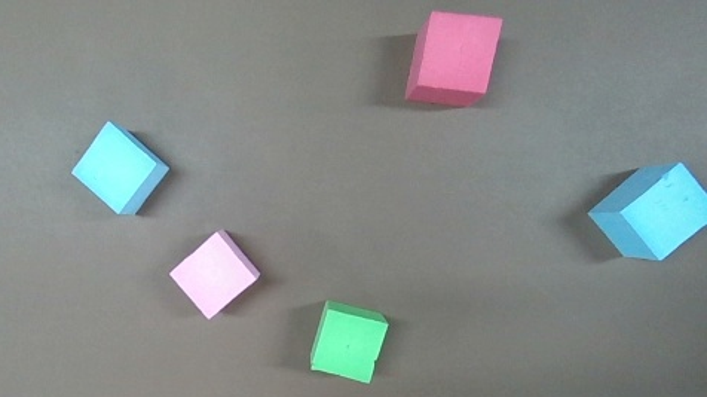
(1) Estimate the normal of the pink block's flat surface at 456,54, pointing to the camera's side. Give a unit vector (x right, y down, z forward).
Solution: x=0.07, y=-0.01, z=-1.00
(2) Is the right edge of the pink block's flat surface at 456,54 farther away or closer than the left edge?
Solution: farther away
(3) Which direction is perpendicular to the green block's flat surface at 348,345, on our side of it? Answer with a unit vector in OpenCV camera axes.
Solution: x=0.07, y=-0.03, z=-1.00
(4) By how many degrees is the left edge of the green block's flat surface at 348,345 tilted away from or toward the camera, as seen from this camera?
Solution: 4° toward the camera
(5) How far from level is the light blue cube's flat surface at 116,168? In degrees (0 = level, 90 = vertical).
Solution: 1°
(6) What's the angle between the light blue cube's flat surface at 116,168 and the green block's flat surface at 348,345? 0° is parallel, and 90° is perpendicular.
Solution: 3°
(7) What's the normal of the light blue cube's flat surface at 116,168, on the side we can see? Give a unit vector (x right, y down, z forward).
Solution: x=0.11, y=-0.02, z=-0.99
